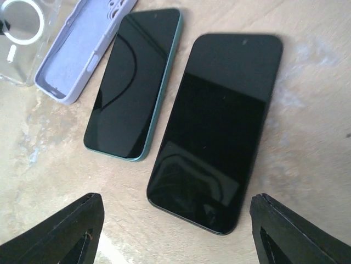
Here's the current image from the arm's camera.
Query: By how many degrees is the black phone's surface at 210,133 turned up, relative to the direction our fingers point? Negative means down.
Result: 40
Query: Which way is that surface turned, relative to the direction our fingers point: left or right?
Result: left
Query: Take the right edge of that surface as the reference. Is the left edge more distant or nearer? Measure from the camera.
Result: more distant
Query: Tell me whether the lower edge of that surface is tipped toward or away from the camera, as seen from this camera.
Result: toward the camera
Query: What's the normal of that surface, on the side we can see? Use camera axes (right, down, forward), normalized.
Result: [-0.37, -0.23, -0.90]
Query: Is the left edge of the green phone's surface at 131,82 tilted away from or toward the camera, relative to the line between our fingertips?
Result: away from the camera
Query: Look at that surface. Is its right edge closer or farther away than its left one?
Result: closer
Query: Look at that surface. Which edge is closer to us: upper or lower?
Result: the lower edge
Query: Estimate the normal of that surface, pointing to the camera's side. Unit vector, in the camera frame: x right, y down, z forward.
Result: [-0.39, -0.24, -0.89]
